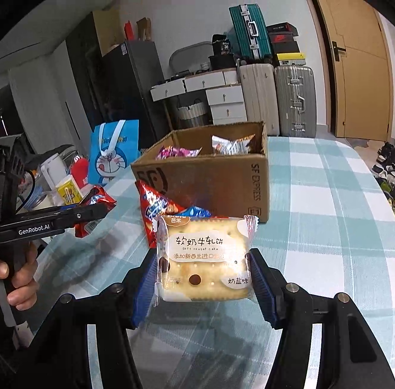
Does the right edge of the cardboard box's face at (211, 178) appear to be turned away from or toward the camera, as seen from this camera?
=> Toward the camera
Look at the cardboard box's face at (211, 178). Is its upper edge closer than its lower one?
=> Yes
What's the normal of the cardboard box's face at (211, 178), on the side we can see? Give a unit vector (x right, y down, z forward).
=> x=-0.30, y=0.61, z=-0.73
